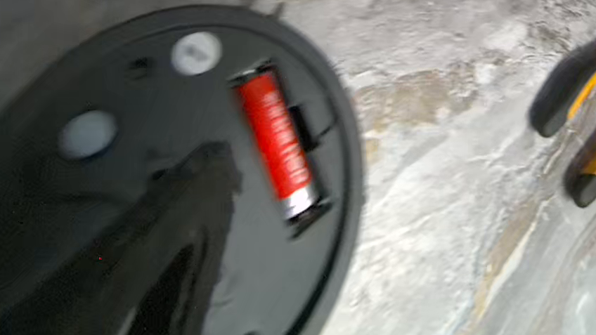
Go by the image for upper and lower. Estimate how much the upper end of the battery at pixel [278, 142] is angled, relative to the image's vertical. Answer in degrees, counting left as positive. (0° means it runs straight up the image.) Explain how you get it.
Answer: Ends: upper [253, 74]; lower [305, 215]
Result: 21
